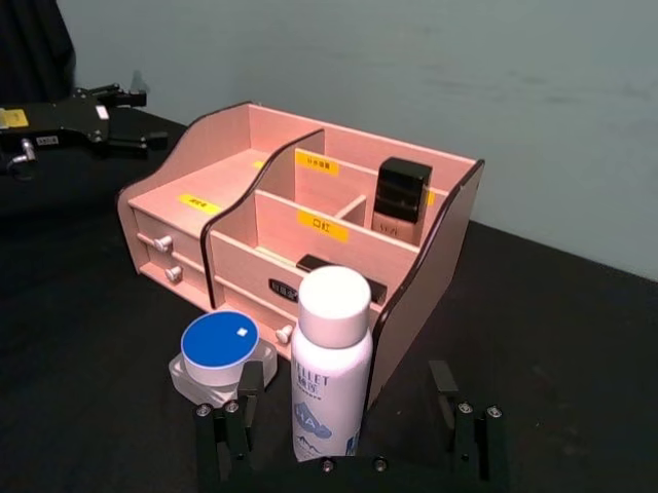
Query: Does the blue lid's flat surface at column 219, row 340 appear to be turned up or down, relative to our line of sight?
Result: up
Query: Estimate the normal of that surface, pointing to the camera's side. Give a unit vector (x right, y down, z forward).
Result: [0.03, -0.83, -0.56]
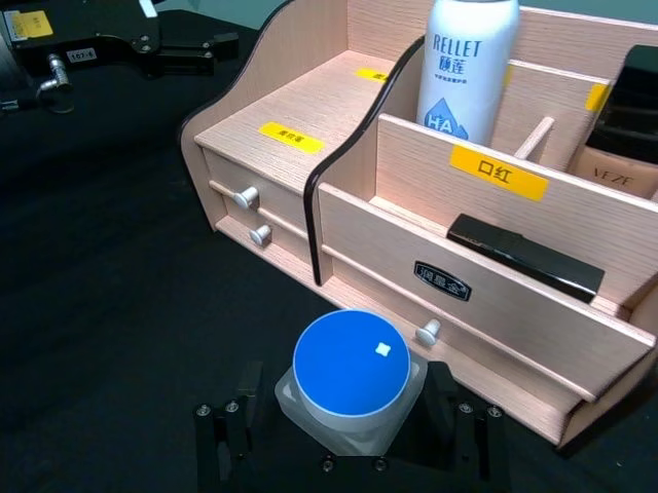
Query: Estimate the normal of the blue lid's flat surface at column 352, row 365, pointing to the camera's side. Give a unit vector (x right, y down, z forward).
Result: [-0.08, -0.69, -0.72]
